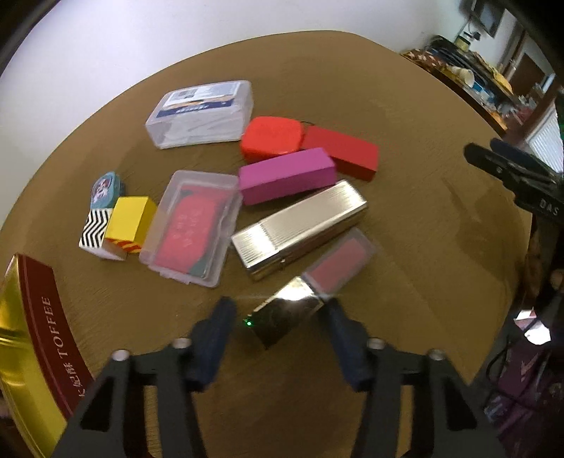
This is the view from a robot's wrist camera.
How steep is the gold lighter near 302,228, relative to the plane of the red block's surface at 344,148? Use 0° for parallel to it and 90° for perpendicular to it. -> 0°
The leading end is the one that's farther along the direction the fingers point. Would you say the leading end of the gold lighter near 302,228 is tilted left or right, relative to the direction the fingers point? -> right
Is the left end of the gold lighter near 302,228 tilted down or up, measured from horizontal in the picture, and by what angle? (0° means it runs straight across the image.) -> 29° down
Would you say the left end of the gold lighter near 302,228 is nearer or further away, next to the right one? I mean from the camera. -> nearer
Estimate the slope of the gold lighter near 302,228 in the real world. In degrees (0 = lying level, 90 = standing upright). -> 1°
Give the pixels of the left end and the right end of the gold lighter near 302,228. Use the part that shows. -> 241,261 and 362,194
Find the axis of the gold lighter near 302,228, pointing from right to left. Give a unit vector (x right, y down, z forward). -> (-0.86, 0.47, -0.20)
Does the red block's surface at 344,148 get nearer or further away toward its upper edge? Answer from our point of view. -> further away
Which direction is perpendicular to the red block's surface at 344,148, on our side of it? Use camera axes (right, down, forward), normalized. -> (0.01, -0.39, -0.92)
